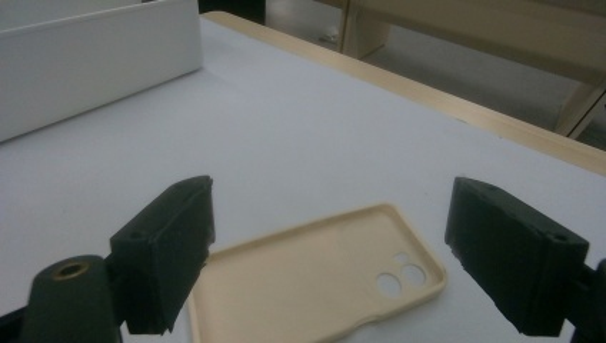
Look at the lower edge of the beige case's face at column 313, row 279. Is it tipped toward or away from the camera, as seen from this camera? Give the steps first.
Normal (right, down, forward): (0.05, -0.71, -0.70)
Result: Toward.
